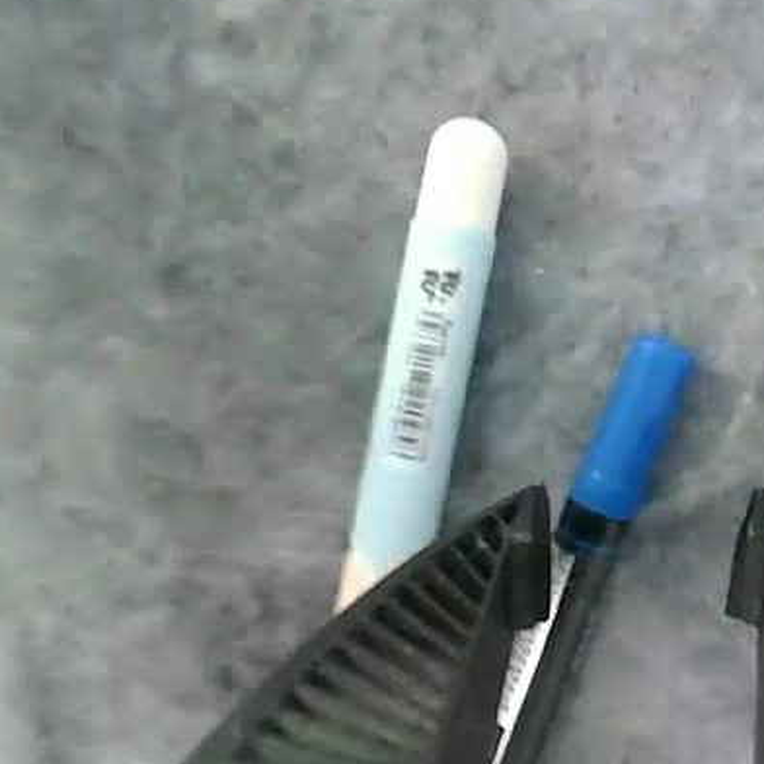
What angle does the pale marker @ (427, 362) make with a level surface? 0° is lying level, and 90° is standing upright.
1°

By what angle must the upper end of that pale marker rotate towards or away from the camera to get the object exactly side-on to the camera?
Turn it away from the camera by 5°

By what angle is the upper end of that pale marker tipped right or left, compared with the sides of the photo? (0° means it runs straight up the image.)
Right by 12°

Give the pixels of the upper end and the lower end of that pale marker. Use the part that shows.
(478, 120) and (374, 607)

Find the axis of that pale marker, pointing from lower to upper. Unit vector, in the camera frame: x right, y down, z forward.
[0.20, -0.97, -0.11]

